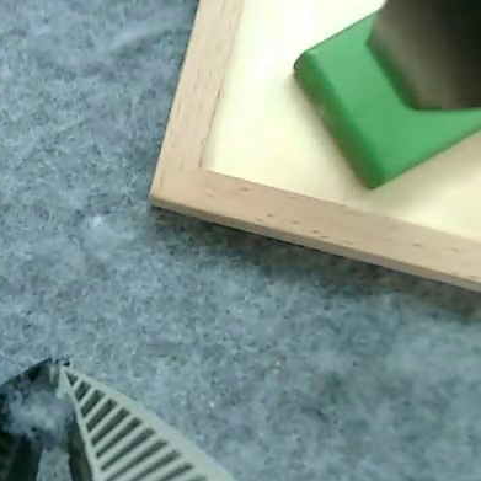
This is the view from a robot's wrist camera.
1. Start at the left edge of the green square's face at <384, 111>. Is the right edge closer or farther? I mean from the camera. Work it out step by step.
Normal (right, down, forward): [0.20, -0.16, -0.97]
Result: Farther
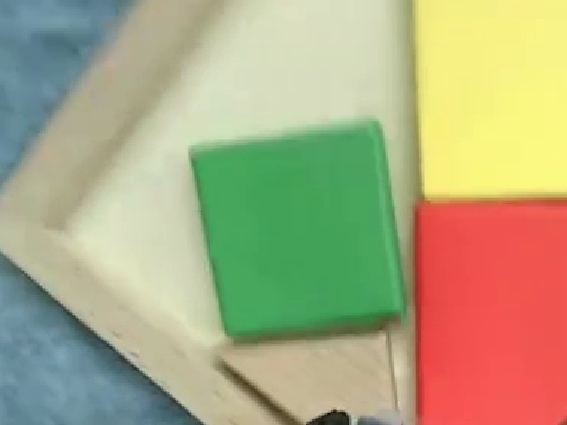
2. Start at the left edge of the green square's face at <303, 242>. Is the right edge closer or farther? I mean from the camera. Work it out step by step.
Normal (right, down, forward): [-0.23, 0.05, -0.97]
Result: Closer
